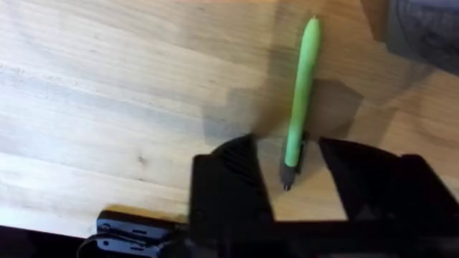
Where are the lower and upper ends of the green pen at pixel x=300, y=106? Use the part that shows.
x=286, y=189 and x=315, y=16
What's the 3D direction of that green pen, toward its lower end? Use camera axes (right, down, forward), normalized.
(0.02, 0.81, 0.58)
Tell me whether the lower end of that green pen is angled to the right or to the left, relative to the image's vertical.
Left.
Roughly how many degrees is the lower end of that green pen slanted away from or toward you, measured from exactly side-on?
Away by 33°.
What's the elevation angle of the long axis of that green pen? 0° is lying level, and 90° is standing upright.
0°.
